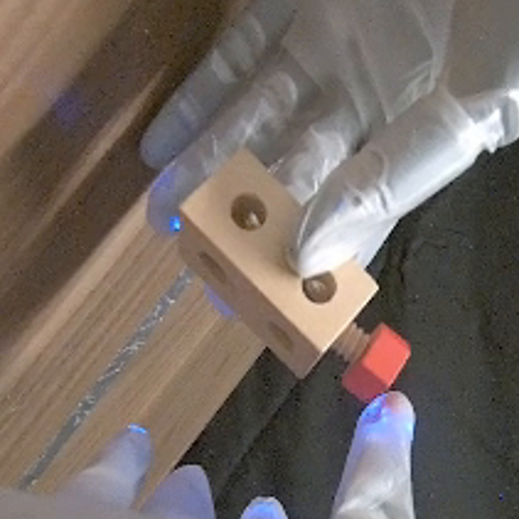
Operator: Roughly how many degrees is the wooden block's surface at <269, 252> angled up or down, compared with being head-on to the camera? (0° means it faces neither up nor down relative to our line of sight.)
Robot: 26° up
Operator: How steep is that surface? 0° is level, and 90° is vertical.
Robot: 82°
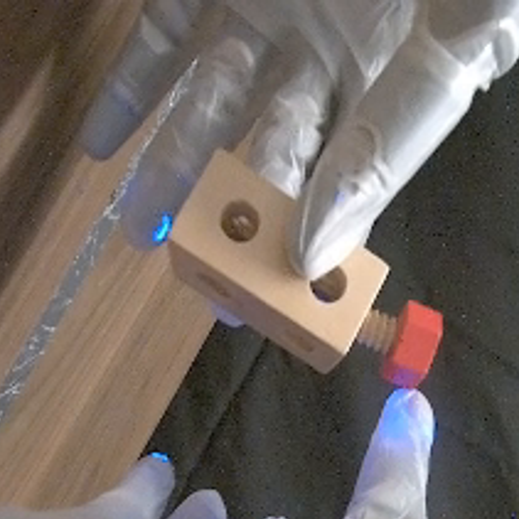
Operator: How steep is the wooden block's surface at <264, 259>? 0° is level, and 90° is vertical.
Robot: 81°
